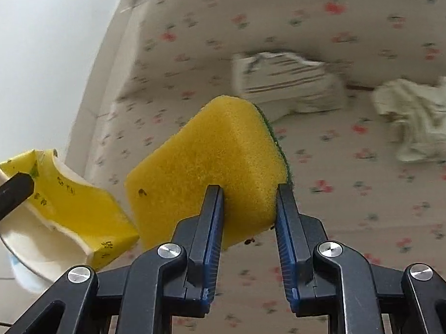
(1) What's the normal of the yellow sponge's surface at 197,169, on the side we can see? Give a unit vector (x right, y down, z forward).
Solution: x=-0.61, y=0.03, z=-0.79
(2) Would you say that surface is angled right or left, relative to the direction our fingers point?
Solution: left
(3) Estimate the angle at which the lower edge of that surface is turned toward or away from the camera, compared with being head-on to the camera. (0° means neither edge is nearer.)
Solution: 2° away
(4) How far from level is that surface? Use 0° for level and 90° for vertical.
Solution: 26°
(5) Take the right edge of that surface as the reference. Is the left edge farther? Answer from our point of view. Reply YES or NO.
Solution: YES
